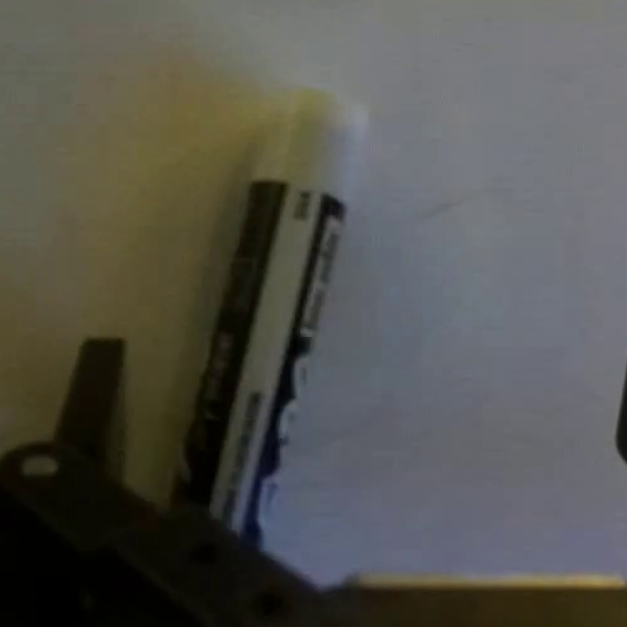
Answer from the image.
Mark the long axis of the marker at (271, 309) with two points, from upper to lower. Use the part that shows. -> (326, 93) and (215, 531)
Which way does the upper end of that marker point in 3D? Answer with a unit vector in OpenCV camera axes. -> [0.24, -0.96, 0.13]
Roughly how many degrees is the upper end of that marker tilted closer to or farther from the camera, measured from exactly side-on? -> farther by 8°
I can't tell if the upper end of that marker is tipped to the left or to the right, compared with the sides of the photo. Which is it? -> right
